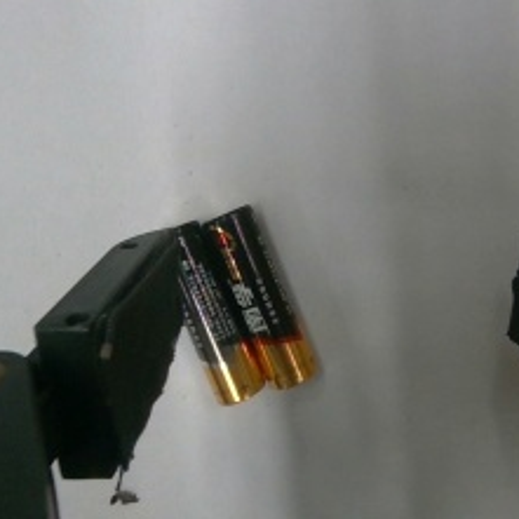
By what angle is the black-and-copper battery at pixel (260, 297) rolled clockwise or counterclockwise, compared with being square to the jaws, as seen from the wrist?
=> 23 degrees CCW
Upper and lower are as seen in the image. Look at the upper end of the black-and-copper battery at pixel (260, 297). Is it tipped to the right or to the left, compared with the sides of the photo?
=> left
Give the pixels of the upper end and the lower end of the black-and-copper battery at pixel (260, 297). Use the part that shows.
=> (226, 213) and (296, 383)
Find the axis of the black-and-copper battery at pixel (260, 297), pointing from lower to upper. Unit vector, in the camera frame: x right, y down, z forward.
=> [-0.38, -0.92, -0.04]
